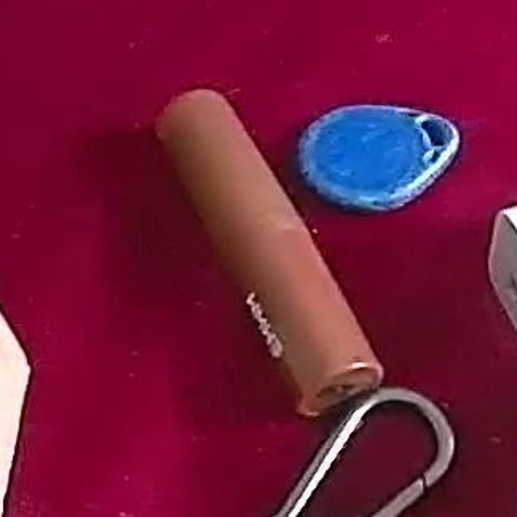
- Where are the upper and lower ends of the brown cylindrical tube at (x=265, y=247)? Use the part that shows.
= (x=180, y=95) and (x=347, y=401)
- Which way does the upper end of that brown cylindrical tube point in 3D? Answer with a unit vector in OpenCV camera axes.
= (-0.39, -0.75, 0.53)
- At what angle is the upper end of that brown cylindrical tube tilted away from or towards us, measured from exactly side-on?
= 33 degrees away from us.
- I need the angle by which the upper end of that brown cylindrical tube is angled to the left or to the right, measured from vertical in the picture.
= 29 degrees to the left.
